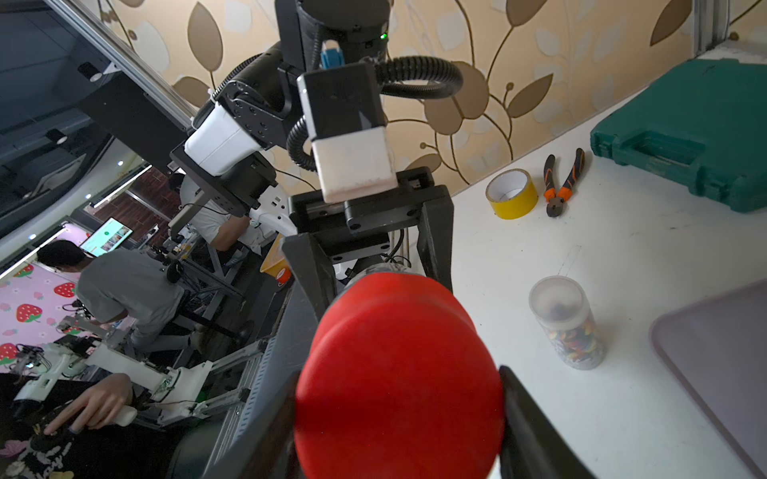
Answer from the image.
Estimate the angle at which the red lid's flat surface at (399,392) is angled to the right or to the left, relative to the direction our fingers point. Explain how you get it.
Normal (right, down, forward): [0.01, 0.02, -1.00]
Fingers: [0.03, -0.46, 0.89]
Result: 2° right.
